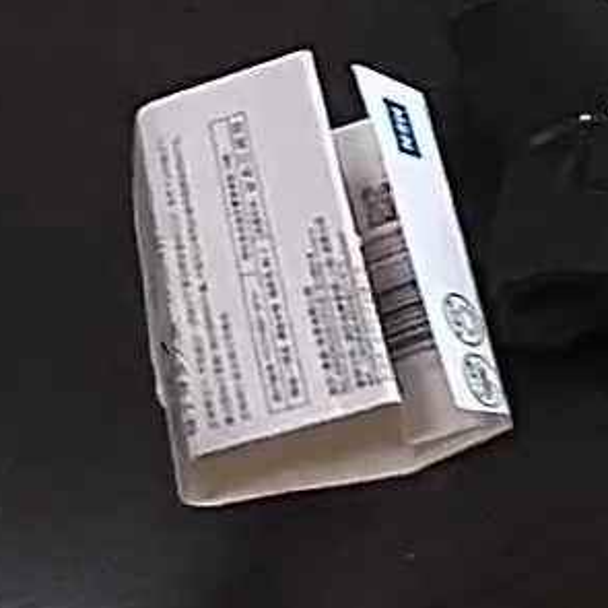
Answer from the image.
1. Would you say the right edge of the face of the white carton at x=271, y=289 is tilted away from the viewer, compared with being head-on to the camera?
no
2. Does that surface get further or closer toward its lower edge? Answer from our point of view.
closer
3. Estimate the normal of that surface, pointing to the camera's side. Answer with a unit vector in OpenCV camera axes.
[-0.31, -0.30, -0.90]
